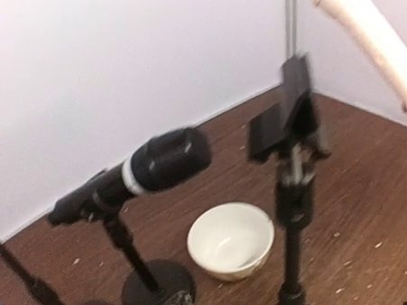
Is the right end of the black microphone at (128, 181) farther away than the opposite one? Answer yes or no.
no
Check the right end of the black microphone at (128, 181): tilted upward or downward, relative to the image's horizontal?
up
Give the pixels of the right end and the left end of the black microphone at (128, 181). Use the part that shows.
(208, 142) and (49, 223)
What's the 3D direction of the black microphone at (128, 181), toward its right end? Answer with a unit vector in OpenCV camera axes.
(0.80, -0.37, -0.47)
